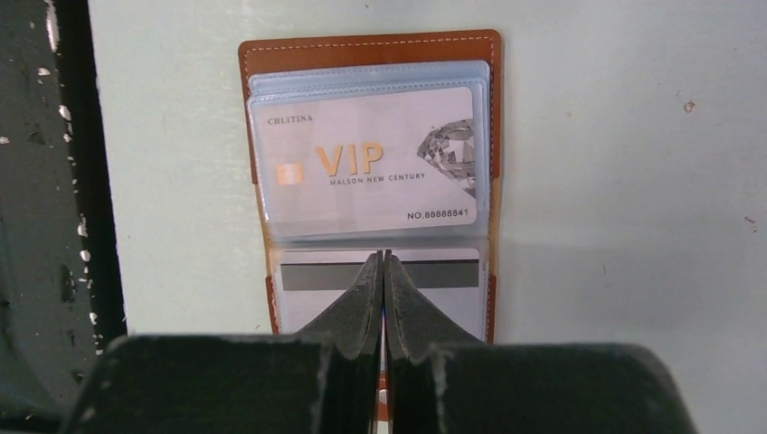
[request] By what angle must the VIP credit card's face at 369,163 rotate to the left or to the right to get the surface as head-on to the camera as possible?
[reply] Turn it 6 degrees right.
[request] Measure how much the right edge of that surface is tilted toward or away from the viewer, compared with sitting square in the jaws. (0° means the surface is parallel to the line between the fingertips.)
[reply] 4 degrees toward.
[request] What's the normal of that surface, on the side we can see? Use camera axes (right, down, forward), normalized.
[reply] (-0.07, 0.23, -0.97)
